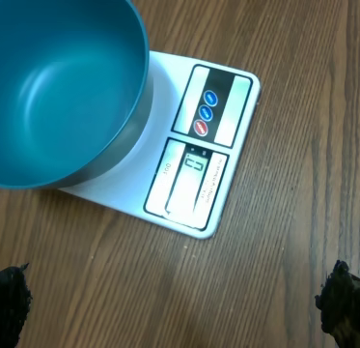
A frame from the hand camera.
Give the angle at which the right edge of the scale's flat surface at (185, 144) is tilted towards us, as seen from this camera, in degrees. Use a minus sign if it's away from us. 6
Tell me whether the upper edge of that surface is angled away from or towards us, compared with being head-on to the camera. away
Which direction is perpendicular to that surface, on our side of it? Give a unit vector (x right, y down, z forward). (-0.12, -0.21, -0.97)
